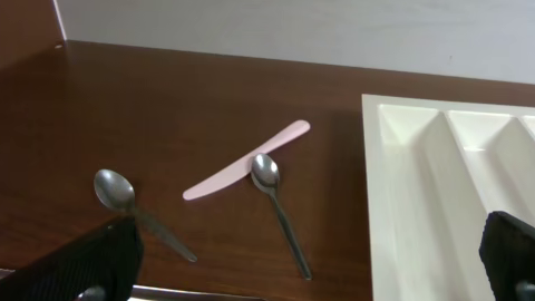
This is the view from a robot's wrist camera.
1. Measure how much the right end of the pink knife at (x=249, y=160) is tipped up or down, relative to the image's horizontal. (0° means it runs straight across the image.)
Up by 34 deg.
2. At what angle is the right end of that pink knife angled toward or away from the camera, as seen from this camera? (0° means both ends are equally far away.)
Away by 33 deg.
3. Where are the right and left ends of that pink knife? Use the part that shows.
(x=307, y=120) and (x=186, y=202)
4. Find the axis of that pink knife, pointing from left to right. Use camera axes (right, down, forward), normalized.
x=0.68, y=-0.47, z=0.57
